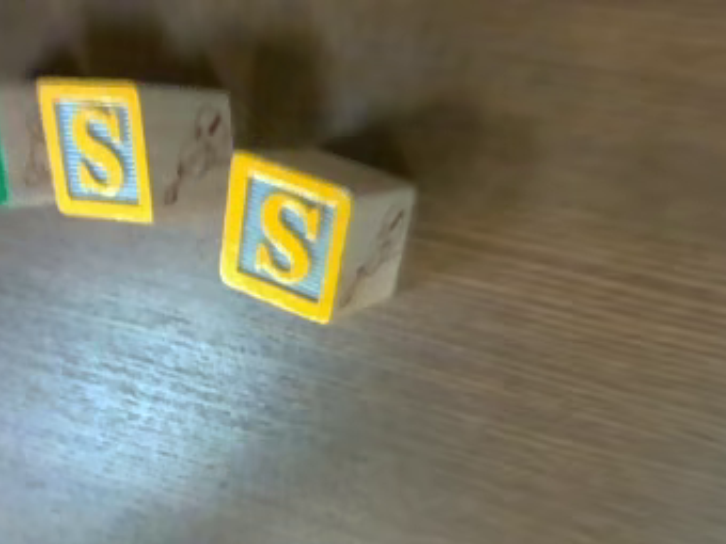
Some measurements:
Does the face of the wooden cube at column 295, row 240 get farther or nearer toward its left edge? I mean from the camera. Farther
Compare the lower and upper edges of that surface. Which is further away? Lower
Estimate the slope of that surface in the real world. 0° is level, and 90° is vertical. 2 deg
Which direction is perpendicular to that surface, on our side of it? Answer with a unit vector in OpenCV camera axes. x=-0.49, y=0.19, z=-0.85
